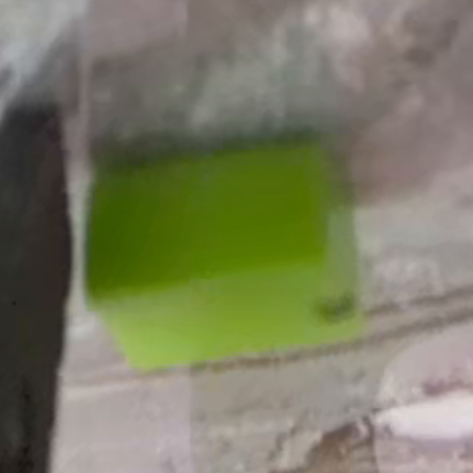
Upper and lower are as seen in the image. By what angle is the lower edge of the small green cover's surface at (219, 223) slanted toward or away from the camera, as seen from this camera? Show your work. Normal (right, down, forward): x=-0.16, y=-0.07, z=-0.98
Result: Toward by 5 degrees
